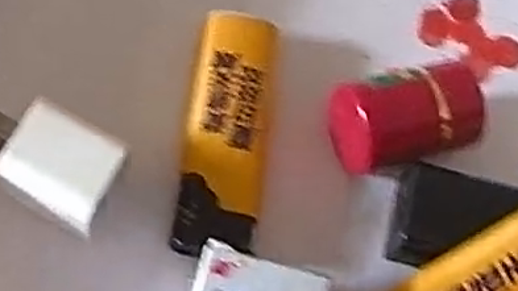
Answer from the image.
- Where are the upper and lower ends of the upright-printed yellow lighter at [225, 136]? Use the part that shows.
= [245, 15] and [206, 258]
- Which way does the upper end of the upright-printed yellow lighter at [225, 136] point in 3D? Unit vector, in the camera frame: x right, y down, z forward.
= x=0.13, y=-0.91, z=0.41
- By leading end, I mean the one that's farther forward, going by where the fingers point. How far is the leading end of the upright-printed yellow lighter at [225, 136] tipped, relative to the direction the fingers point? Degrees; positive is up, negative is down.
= 37
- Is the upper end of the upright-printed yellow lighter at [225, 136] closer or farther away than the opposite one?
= Farther away.
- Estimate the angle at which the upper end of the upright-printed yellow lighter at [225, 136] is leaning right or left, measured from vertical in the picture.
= Right by 9°.
